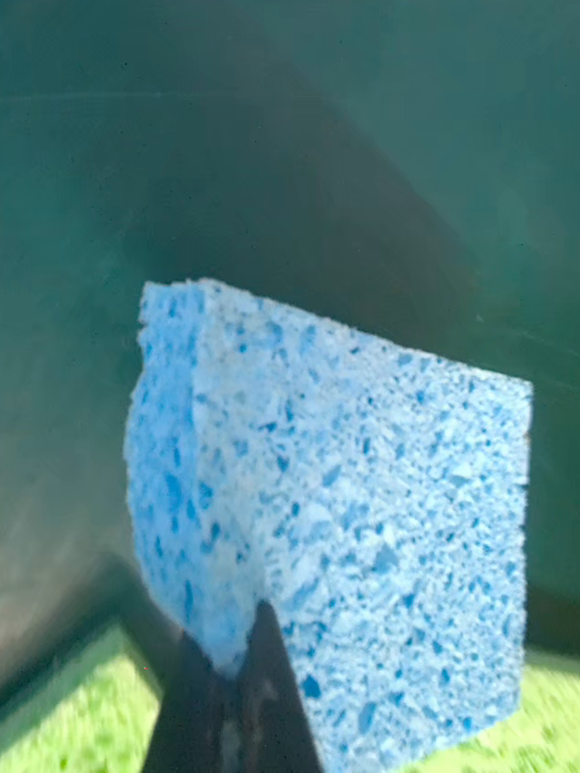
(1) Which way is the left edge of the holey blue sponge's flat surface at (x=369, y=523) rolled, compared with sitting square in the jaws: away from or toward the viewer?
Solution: toward
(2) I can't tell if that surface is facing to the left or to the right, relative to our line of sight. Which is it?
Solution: right
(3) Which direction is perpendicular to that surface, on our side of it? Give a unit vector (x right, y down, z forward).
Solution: x=0.65, y=-0.02, z=-0.76
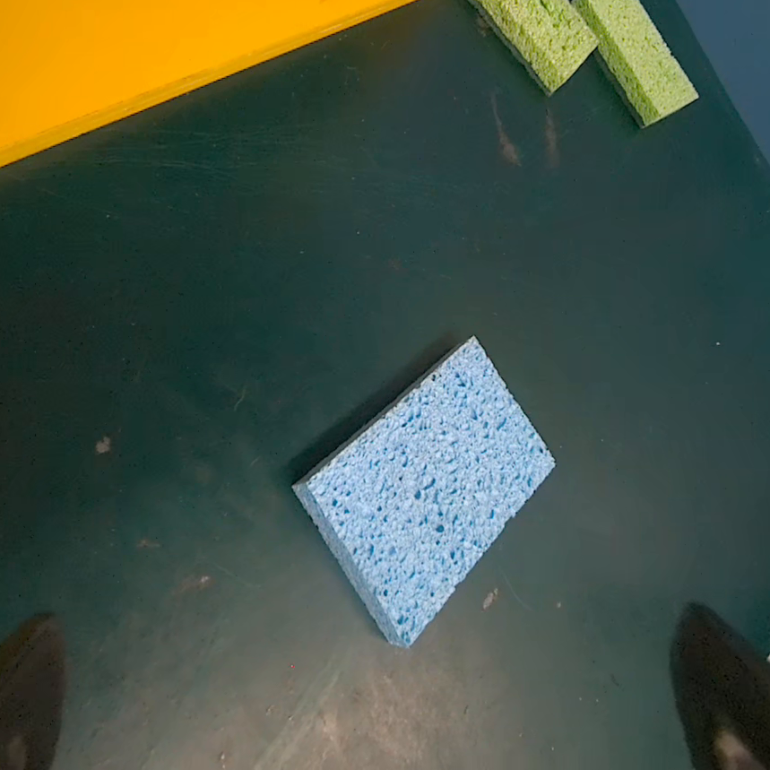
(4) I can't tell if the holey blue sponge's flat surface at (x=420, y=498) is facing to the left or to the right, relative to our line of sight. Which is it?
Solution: right
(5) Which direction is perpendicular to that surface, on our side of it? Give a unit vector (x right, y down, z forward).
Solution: x=0.48, y=-0.21, z=-0.85
